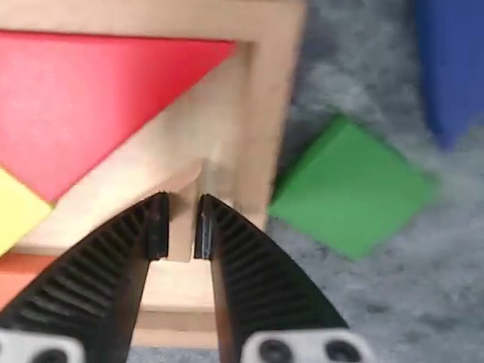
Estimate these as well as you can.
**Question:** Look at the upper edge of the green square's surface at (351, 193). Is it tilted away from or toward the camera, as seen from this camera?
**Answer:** Toward the camera.

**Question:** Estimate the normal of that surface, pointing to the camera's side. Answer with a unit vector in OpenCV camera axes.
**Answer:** (0.07, 0.56, -0.83)

